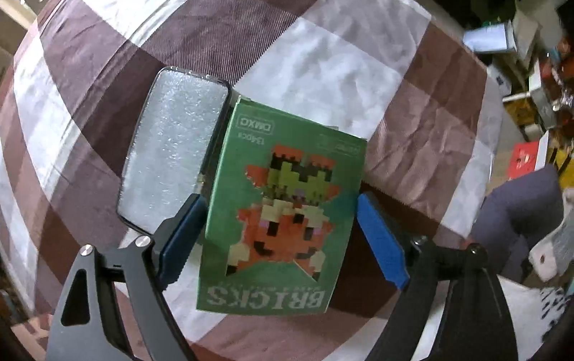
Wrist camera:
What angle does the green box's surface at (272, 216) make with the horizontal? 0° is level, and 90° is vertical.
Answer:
13 degrees
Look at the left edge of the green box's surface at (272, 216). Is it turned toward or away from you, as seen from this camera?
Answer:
toward
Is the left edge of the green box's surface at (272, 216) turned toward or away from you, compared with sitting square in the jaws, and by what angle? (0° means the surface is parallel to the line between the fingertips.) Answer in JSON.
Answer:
{"direction": "toward", "degrees": 14}
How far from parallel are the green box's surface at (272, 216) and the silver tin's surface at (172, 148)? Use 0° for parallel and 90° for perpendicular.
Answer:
14 degrees
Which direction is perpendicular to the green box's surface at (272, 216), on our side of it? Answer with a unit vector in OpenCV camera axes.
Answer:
x=0.27, y=0.06, z=-0.96
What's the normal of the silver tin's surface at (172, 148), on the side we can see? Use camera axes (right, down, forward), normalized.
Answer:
x=0.04, y=0.04, z=-1.00
